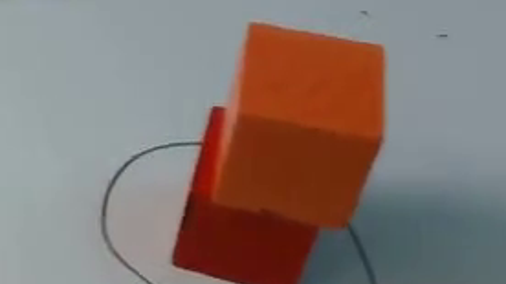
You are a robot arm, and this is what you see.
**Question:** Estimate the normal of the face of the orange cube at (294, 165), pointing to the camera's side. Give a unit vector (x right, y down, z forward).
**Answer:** (-0.10, 0.69, -0.72)

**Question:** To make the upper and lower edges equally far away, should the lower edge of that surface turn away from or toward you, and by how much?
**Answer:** turn it toward me by 45°

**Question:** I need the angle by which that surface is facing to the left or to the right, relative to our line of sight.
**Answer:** to the left by 7°

